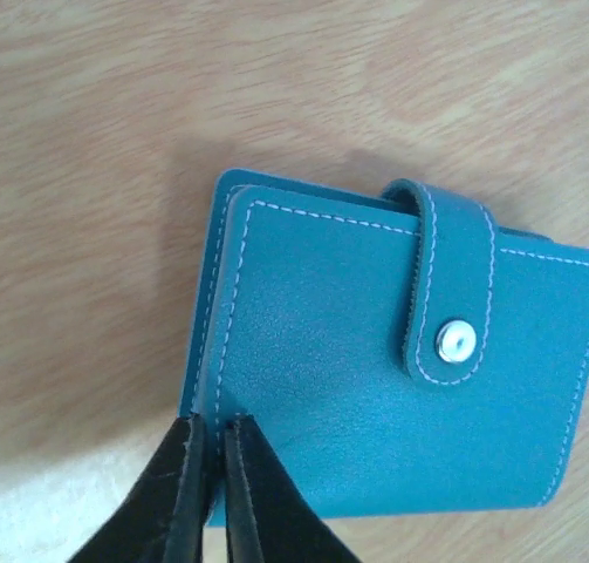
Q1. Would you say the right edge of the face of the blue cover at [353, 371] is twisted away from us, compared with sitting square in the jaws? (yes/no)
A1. Yes.

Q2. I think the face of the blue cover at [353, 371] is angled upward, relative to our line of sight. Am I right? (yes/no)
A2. No.

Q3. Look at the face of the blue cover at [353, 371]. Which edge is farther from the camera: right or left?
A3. The right edge.

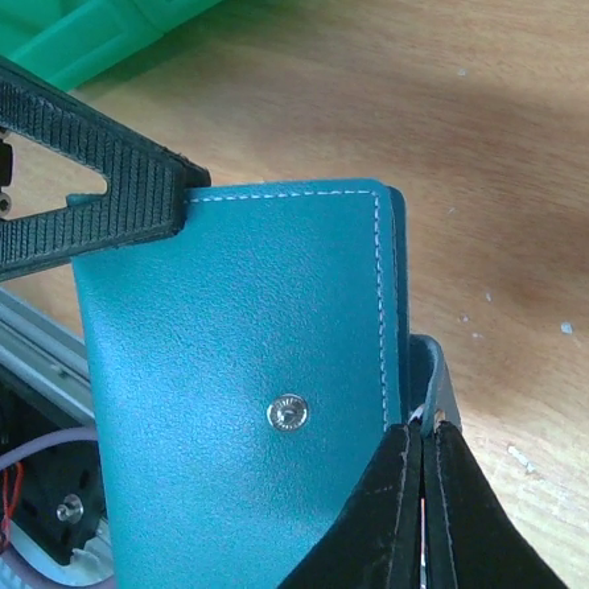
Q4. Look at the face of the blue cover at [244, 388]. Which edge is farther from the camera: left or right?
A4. The left edge.

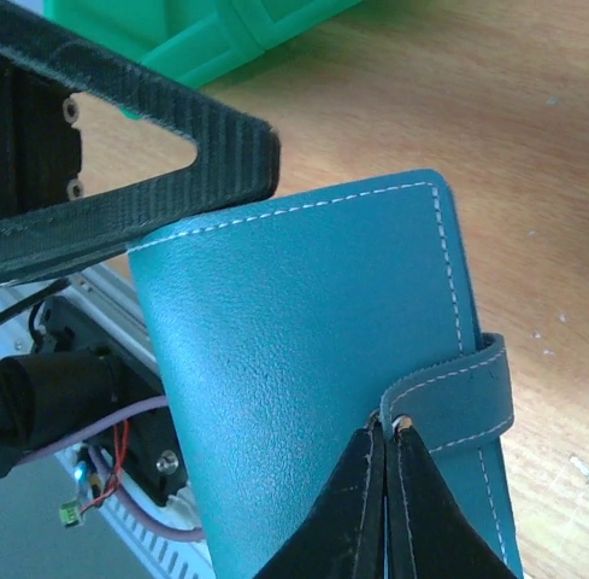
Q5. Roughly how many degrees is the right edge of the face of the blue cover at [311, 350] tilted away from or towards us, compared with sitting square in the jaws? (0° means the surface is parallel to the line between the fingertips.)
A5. 4° away from us.

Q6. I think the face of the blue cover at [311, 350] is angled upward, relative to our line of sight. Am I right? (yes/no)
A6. No.

